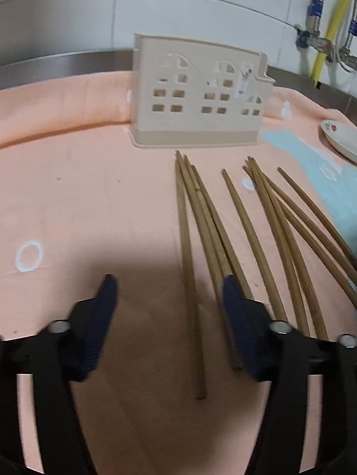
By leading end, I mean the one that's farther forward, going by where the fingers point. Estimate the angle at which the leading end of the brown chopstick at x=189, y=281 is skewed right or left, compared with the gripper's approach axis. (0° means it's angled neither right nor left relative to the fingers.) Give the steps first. Ends: upper x=176, y=161; lower x=201, y=399
Axis, lower to upper (right, down, forward): (-0.07, -0.76, 0.65)
Fingers: (-0.05, -0.34, 0.94)
Result: 3 degrees left
